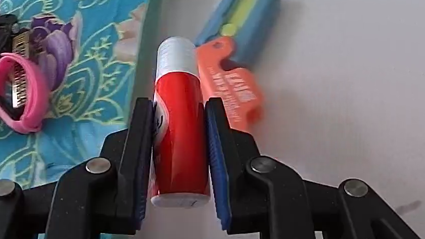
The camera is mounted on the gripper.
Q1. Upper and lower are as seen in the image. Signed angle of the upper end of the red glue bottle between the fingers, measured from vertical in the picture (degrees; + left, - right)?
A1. 3

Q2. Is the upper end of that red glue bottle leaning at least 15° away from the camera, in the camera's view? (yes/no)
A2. yes

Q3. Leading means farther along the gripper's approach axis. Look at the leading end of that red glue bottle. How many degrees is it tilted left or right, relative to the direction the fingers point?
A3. 2° left

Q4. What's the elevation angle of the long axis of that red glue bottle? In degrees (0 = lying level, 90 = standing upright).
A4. 8°

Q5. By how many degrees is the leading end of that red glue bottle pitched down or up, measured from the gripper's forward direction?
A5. 26° up

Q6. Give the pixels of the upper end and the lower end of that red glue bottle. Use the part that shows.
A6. [174, 37] and [182, 207]

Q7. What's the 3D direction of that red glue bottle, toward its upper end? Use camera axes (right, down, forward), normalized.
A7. x=-0.11, y=-0.85, z=0.52

